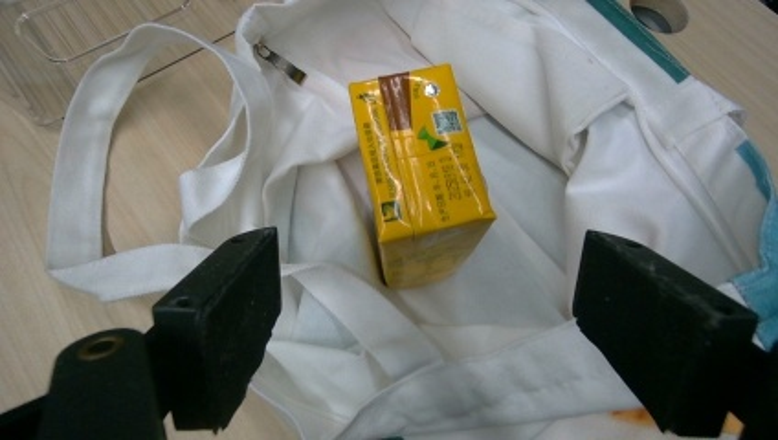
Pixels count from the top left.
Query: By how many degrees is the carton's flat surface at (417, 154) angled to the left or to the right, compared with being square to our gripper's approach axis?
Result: 2 deg left
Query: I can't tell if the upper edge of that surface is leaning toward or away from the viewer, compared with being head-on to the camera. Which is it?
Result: away
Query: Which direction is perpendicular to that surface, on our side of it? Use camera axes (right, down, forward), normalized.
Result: x=-0.02, y=-0.30, z=-0.96
